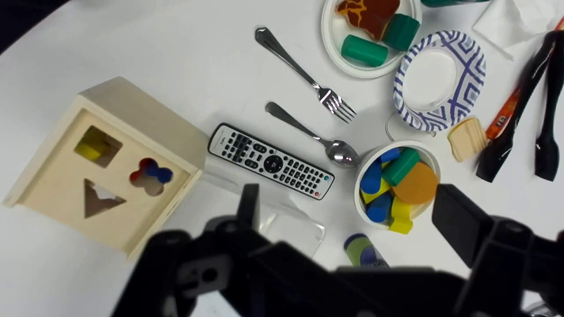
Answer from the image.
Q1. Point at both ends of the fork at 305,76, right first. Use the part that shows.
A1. 351,120 and 256,29

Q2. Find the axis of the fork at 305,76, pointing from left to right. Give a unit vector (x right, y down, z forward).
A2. [0.73, 0.58, 0.35]

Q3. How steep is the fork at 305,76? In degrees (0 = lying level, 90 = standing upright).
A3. 1°

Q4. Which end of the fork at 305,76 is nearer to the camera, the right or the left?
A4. left

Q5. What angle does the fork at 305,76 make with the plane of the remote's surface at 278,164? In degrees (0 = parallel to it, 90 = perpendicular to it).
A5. 4°

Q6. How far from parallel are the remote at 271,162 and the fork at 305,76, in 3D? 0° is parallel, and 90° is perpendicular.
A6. 12°

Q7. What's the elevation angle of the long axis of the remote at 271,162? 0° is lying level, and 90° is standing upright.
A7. 3°

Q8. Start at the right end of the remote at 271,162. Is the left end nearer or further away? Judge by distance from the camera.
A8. nearer

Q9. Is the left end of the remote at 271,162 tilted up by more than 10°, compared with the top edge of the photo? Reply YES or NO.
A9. YES

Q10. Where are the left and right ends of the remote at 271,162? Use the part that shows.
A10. 212,134 and 329,189

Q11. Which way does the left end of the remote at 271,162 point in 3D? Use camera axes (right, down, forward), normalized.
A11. [-0.84, -0.40, -0.36]

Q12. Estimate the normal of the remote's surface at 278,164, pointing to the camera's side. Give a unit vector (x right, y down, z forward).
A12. [0.21, 0.39, -0.90]

